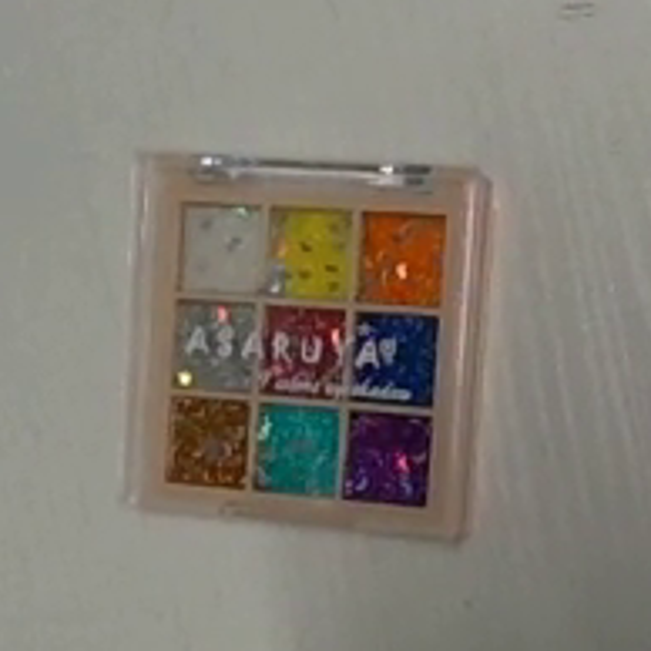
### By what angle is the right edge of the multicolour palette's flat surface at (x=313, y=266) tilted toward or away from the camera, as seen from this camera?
toward the camera by 28 degrees

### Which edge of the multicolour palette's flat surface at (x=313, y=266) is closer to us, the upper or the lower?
the lower edge

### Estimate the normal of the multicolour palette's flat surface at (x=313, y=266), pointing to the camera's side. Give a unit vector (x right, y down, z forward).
[-0.46, -0.12, -0.88]

